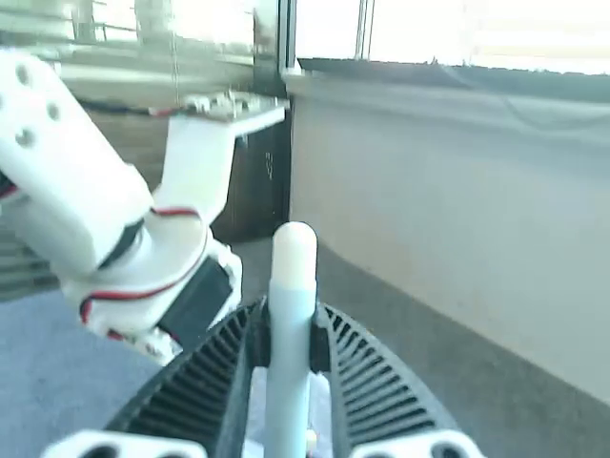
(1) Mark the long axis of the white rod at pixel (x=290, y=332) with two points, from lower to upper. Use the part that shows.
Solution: (x=283, y=457) and (x=296, y=222)
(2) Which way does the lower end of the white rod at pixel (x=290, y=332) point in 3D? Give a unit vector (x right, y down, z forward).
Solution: [-0.06, 0.98, 0.17]
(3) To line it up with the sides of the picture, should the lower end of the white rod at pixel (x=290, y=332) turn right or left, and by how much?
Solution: turn it 3 deg right
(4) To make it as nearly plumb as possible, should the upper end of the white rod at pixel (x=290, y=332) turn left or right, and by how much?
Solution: 0 deg
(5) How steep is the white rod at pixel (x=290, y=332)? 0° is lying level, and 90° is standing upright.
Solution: 78 deg
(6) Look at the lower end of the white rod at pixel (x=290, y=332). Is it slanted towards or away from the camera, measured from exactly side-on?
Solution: away
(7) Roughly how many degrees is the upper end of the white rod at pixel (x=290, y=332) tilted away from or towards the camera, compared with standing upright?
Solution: 12 deg away
